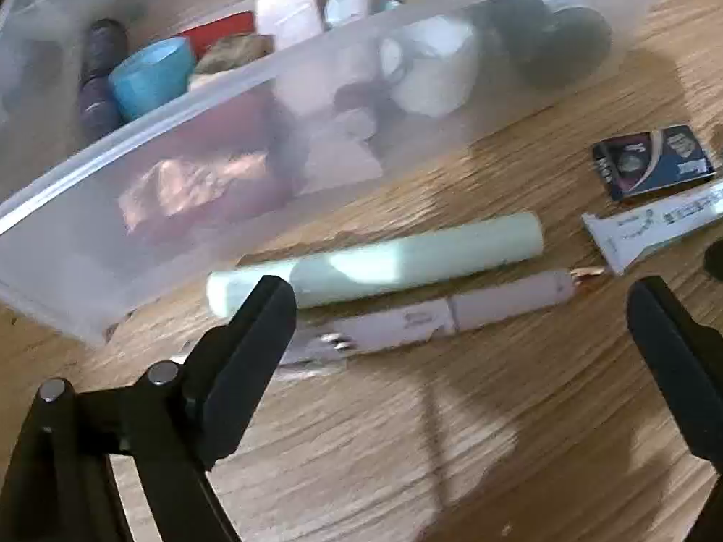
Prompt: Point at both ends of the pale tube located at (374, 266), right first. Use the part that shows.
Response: (543, 237) and (205, 285)

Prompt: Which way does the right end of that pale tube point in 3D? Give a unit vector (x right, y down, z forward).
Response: [0.99, -0.15, -0.06]

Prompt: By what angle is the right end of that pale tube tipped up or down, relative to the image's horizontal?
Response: Up by 8°.

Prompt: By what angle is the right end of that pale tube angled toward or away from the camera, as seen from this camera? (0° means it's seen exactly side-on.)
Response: Toward by 2°.

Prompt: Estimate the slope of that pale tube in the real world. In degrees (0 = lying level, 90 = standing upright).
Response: 1°.

